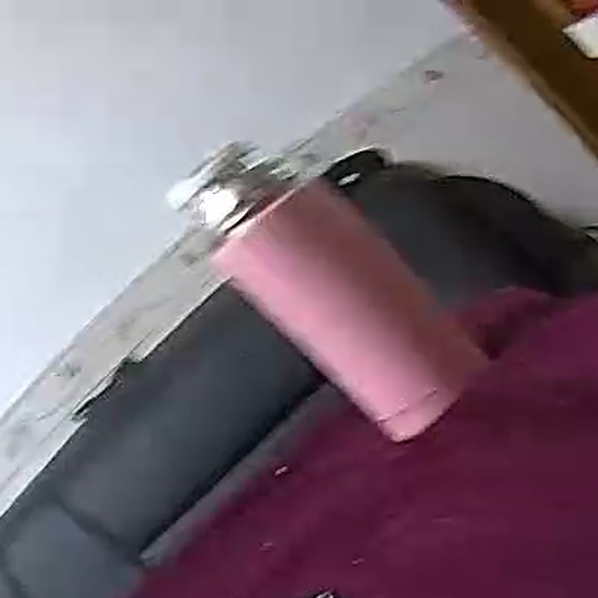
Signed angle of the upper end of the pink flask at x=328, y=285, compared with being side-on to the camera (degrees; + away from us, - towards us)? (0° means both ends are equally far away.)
-4

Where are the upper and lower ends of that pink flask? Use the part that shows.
x=204, y=164 and x=444, y=416

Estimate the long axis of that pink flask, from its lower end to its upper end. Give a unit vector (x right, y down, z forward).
[-0.65, -0.76, -0.06]

